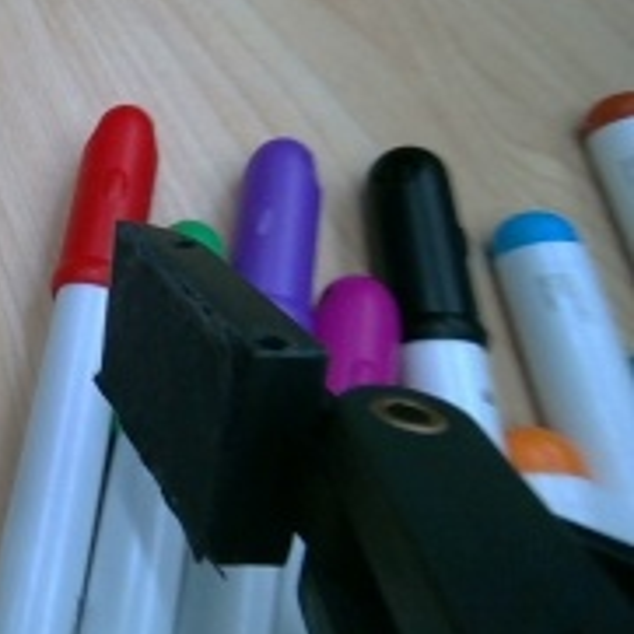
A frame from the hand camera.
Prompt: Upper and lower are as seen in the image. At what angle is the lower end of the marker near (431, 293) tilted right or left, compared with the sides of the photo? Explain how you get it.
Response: Ends: lower (470, 447); upper (395, 149)
Result: 14 degrees right

